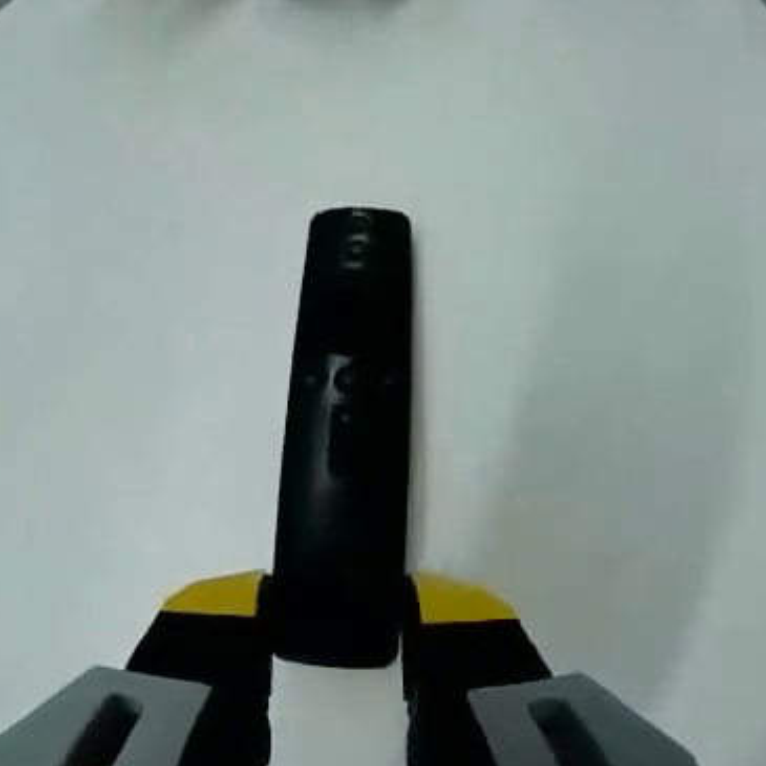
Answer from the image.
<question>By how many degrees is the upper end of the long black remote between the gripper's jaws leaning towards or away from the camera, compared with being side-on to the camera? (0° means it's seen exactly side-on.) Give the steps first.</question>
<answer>Ends: upper <359, 208>; lower <335, 666>
Axis, lower to upper (right, down, forward): x=0.02, y=-0.95, z=0.32
Result: Away from the camera by 15 deg</answer>
